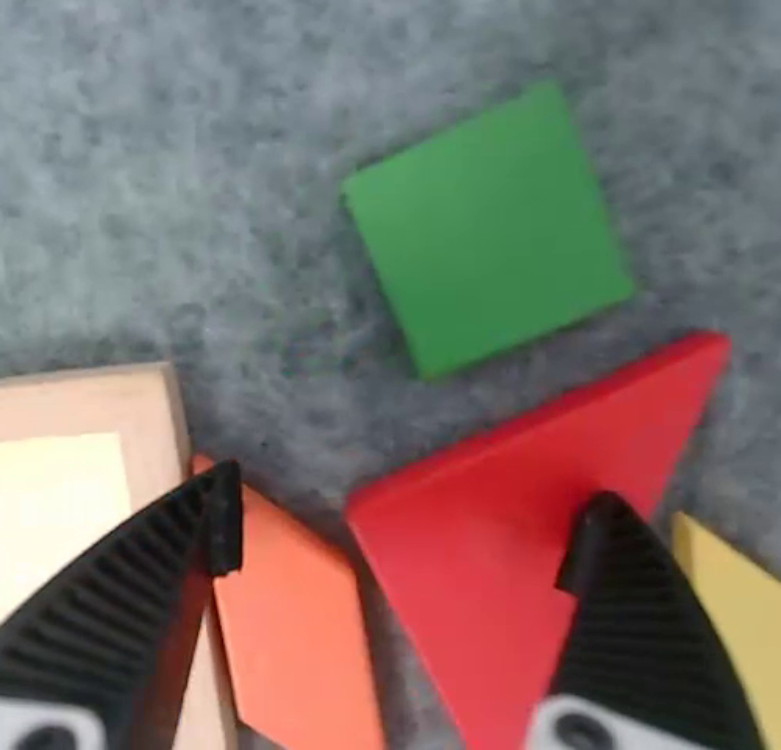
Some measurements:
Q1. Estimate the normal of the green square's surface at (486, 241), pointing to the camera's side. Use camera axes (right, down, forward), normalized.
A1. (0.04, 0.19, -0.98)

